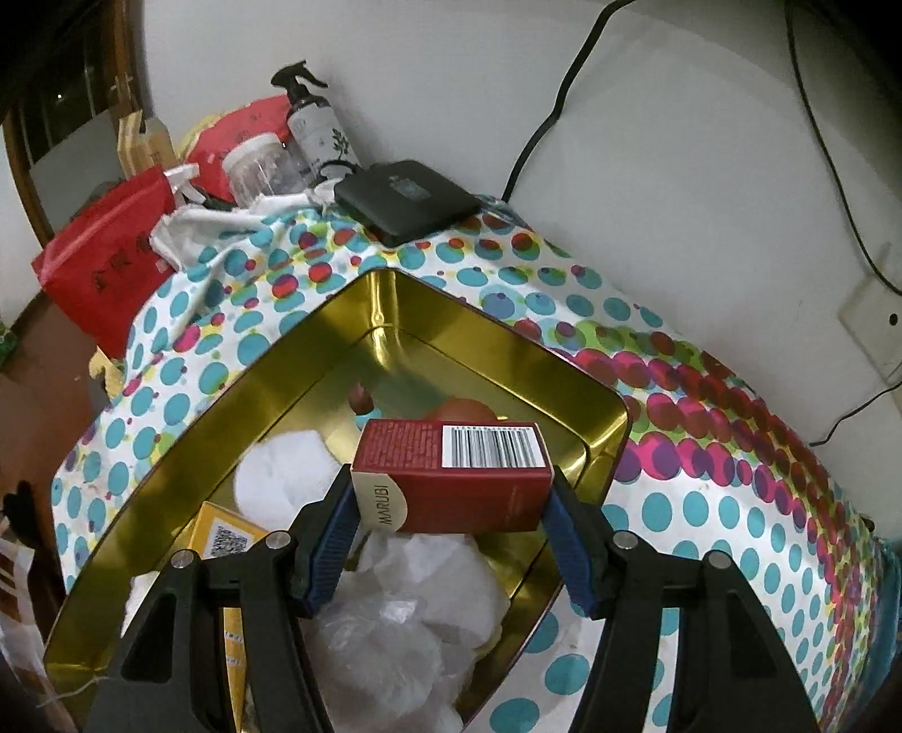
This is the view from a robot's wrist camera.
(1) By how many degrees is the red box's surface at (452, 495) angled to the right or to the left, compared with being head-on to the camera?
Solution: Right by 4°.
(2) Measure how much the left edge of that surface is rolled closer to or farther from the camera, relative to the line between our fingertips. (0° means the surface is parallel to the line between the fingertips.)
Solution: Closer by 3°.
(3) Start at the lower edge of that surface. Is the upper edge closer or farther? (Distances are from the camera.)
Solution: Closer.
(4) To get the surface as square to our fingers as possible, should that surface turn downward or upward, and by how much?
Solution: Turn it up by 11°.
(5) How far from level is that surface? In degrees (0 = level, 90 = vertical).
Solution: 58°.
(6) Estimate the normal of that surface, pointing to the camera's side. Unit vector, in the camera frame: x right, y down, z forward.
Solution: [0.05, 0.39, -0.92]
